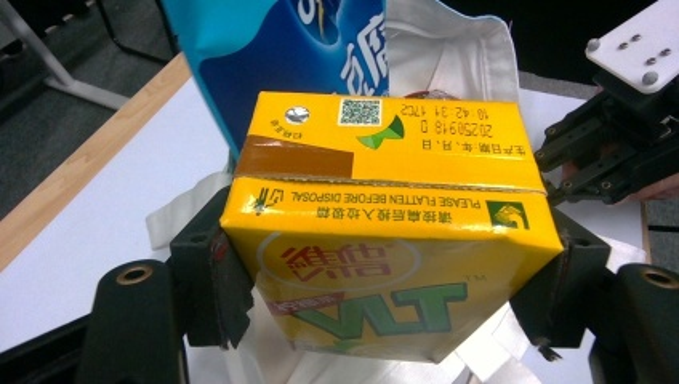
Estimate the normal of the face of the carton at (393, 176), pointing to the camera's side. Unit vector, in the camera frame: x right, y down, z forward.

x=0.00, y=-0.47, z=-0.88

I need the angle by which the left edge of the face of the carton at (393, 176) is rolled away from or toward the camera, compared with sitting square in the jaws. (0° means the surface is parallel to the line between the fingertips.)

0°

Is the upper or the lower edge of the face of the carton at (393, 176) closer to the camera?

Lower

